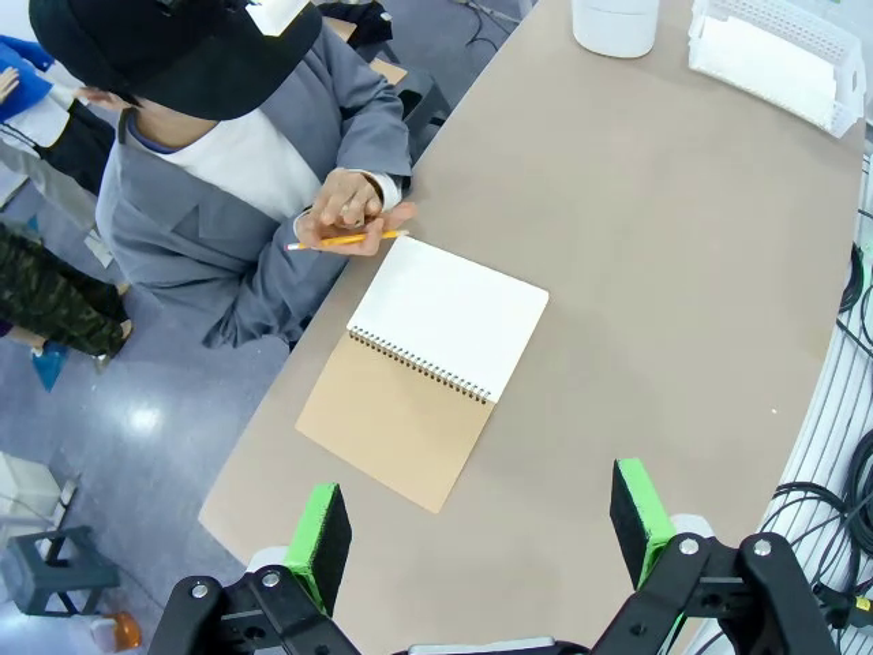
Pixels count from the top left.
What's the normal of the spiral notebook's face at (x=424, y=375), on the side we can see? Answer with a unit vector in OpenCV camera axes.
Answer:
[-0.23, -0.27, -0.93]
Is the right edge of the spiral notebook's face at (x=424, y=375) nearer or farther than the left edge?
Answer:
Nearer
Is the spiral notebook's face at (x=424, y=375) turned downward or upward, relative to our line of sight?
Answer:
Up
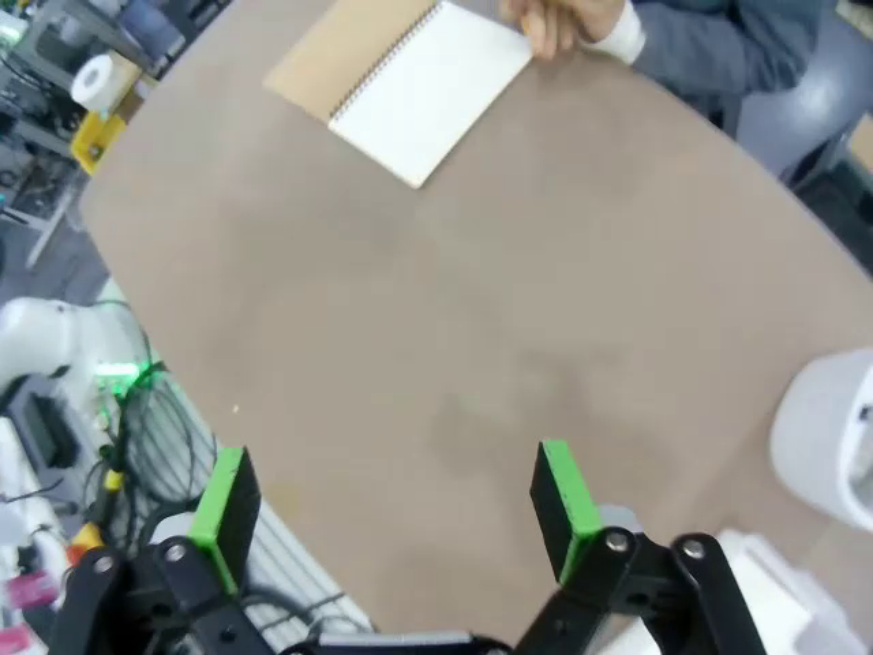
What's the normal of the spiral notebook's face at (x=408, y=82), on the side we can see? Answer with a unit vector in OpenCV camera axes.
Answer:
[-0.26, -0.12, -0.96]
